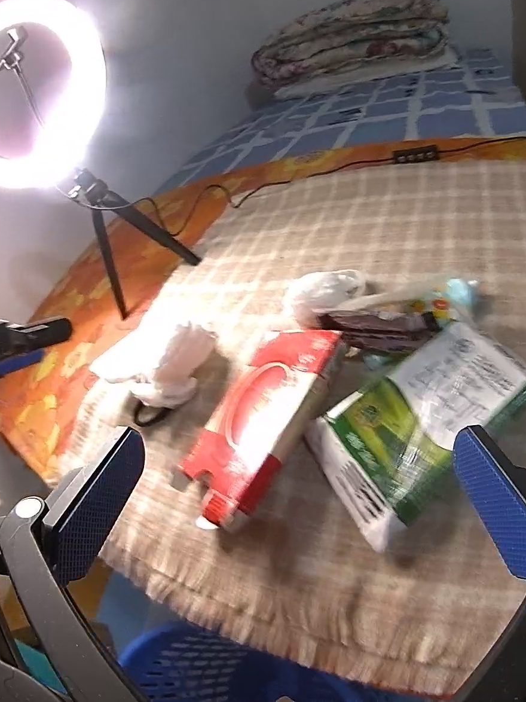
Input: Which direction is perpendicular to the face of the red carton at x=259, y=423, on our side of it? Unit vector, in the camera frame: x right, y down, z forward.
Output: [-0.57, -0.65, -0.50]
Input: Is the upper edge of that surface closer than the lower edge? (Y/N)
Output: N
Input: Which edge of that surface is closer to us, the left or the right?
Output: right
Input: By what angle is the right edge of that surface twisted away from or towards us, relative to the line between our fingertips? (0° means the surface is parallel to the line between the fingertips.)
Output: towards by 31 deg
